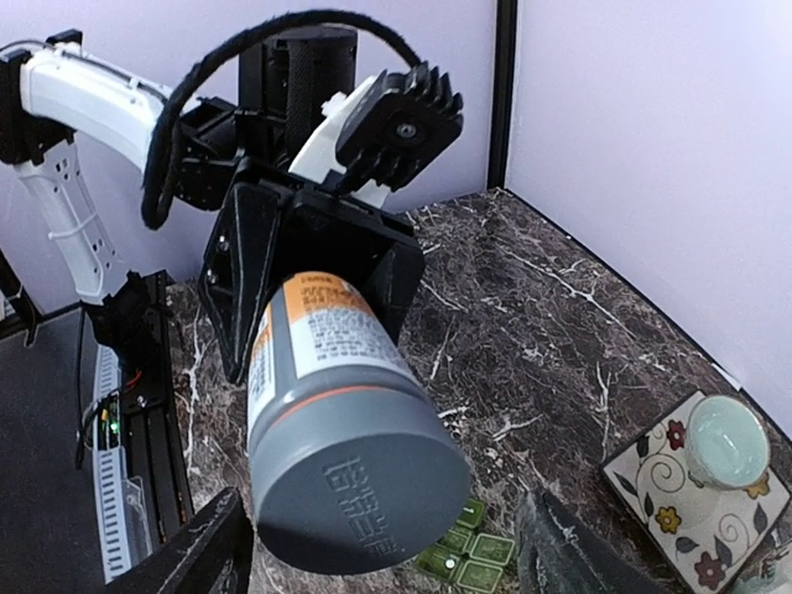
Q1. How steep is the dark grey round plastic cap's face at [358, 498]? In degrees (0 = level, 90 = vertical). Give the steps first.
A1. Normal (right, down, forward): x=0.30, y=0.32, z=-0.90
Up: x=-0.02, y=-0.74, z=-0.68
Result: 68°.

